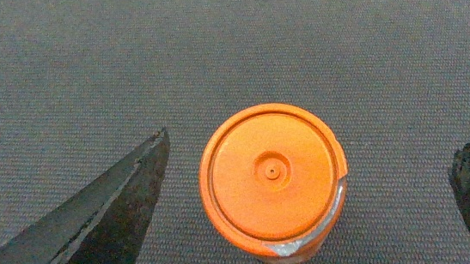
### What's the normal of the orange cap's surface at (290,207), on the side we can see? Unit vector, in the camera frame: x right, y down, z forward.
x=-0.14, y=-0.37, z=-0.92

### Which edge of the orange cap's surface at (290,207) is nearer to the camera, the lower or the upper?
Lower

